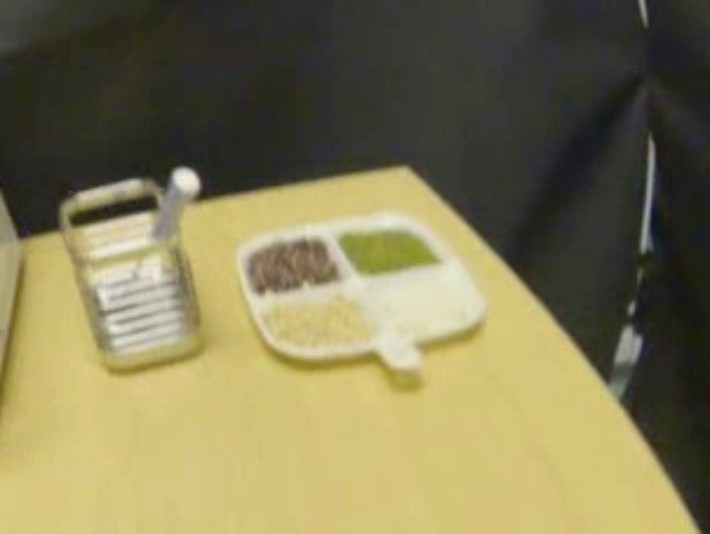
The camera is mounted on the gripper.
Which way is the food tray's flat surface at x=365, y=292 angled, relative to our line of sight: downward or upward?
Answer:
Upward
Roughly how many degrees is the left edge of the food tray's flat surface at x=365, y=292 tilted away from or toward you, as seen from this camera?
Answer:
Away from me by 1°
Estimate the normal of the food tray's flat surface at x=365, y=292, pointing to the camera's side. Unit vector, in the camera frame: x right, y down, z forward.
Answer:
[-0.03, -0.83, -0.56]
